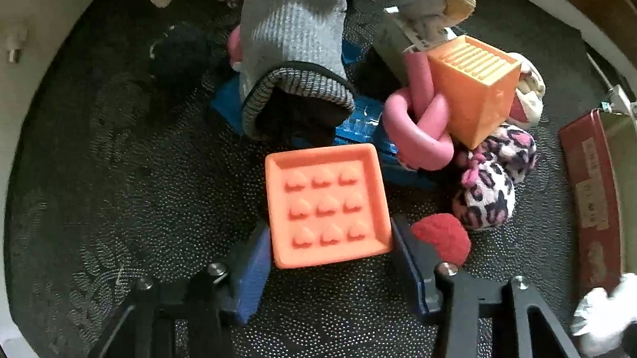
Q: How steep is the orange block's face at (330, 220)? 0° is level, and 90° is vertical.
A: 2°
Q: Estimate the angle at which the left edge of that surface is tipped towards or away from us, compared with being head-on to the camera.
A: towards by 5°
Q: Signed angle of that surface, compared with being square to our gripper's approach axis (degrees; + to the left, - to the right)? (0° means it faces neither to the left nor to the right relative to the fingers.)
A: -6
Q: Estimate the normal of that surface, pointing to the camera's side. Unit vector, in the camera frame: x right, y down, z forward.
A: x=0.05, y=-0.22, z=-0.97
